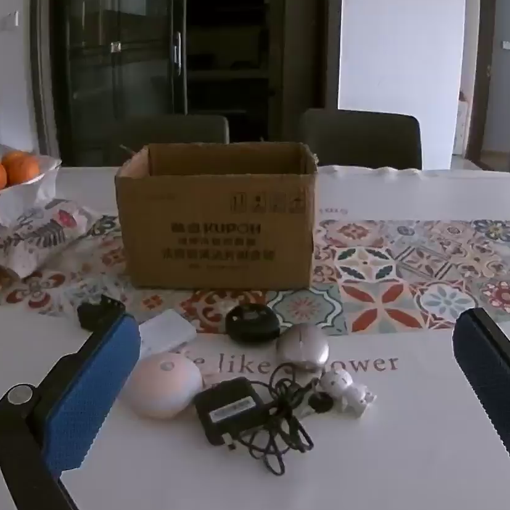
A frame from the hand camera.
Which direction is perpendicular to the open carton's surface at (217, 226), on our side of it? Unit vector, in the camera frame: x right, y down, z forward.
x=-0.03, y=0.53, z=-0.85
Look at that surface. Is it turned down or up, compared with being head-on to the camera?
Down.
